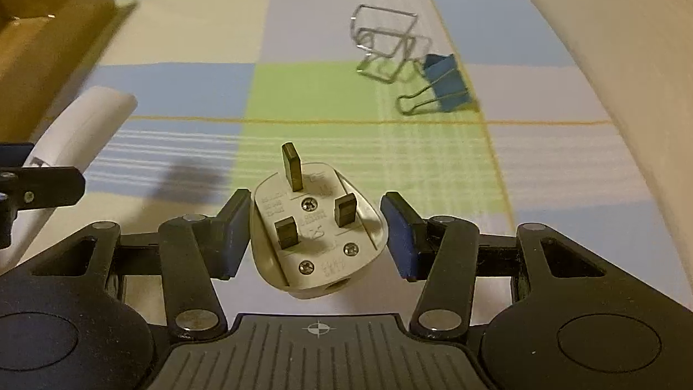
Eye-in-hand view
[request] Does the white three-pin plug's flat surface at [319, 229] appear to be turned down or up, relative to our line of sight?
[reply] Up.
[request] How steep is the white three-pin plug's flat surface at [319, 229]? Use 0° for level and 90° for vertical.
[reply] 5 degrees.
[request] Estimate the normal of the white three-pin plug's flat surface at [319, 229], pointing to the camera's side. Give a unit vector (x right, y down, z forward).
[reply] [0.02, -0.50, -0.87]
